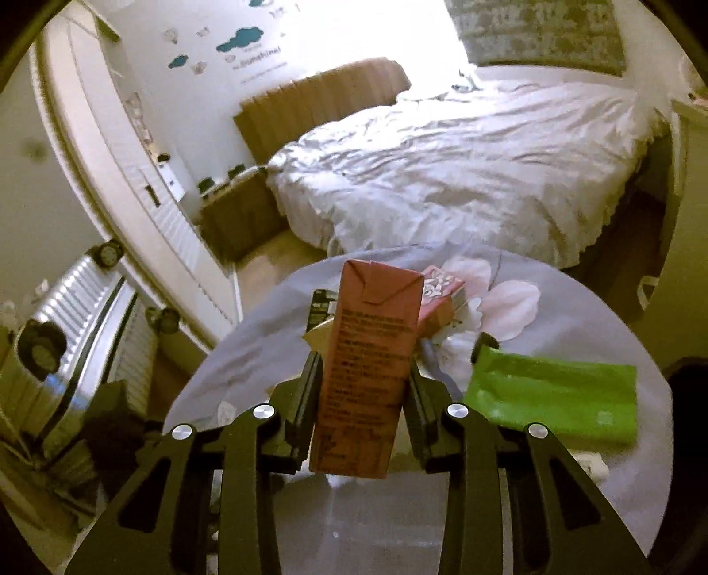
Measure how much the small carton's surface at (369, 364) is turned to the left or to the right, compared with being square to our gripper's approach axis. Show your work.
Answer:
Normal (right, down, forward): [0.02, -0.16, -0.99]
Fingers: [0.01, -0.23, 0.97]
Result: 1 deg right.
